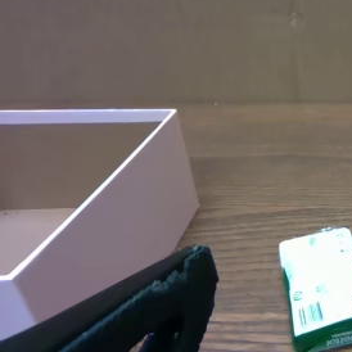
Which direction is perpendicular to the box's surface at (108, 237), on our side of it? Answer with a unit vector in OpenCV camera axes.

(0.92, 0.01, -0.40)

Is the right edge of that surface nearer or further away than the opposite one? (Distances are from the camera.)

Further away.

